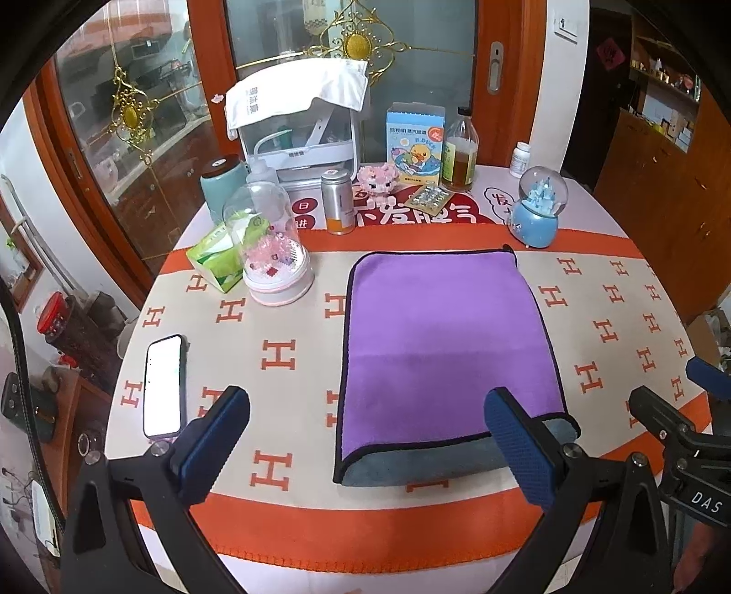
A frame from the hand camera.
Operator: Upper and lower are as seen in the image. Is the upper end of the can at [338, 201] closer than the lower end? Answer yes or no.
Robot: yes
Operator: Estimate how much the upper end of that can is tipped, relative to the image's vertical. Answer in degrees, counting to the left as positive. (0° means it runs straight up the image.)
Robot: 6
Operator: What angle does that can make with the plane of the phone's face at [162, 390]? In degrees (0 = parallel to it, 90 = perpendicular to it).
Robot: 82 degrees
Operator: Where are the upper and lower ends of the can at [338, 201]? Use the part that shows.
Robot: [334, 168] and [342, 234]
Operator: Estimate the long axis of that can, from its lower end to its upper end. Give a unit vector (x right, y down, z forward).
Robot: (-0.05, -0.71, -0.70)
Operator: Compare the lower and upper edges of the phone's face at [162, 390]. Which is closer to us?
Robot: the lower edge
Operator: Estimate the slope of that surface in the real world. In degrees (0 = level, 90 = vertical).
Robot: 1 degree
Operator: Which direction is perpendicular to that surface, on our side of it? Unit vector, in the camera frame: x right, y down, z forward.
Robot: (-0.03, -0.62, -0.79)
